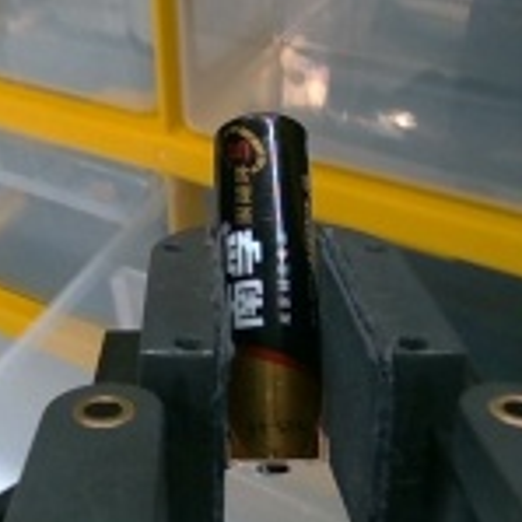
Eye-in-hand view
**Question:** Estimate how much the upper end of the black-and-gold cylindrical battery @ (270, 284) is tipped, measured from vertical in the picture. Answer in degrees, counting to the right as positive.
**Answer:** -4

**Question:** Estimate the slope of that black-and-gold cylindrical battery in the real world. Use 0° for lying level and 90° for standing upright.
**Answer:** 40 degrees

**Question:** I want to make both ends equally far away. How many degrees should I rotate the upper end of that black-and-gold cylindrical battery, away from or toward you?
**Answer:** turn it toward me by 7 degrees

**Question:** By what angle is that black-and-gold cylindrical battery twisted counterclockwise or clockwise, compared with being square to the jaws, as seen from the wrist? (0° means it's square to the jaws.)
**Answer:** CCW by 4 degrees

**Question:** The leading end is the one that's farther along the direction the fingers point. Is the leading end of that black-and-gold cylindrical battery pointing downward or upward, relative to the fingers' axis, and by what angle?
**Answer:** up by 62 degrees

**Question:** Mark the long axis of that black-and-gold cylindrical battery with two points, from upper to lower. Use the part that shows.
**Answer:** (257, 114) and (282, 458)

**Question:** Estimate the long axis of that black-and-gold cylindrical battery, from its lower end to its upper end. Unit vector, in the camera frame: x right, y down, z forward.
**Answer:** x=-0.07, y=-0.99, z=0.14

